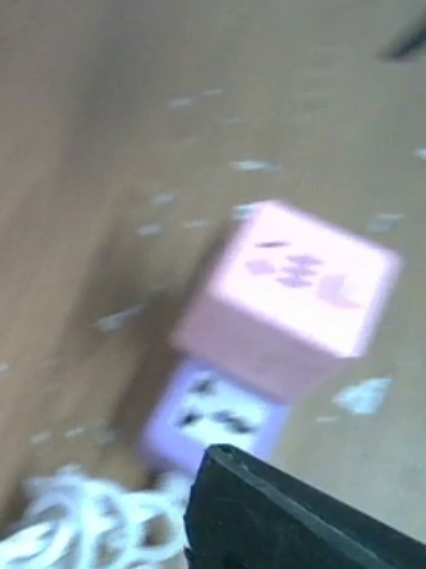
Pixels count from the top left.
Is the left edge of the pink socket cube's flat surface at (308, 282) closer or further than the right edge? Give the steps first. Normal (right, down, forward): x=0.30, y=-0.47, z=-0.83
Result: closer
